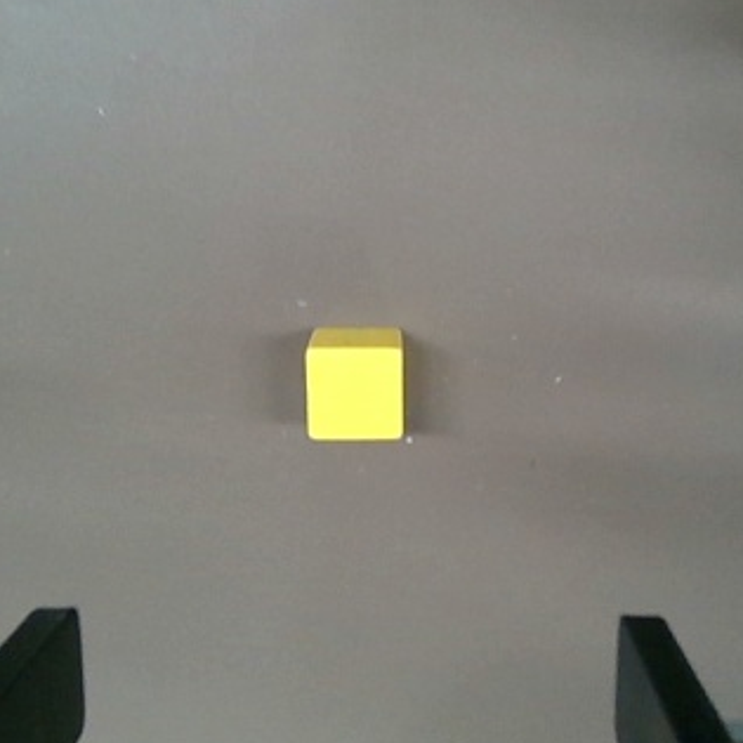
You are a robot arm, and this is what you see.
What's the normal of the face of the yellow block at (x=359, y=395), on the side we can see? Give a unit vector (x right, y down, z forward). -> (-0.04, 0.24, -0.97)
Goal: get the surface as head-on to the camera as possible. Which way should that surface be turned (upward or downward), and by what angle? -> turn it 16 deg up
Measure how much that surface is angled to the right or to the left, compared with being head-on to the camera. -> 3 deg left
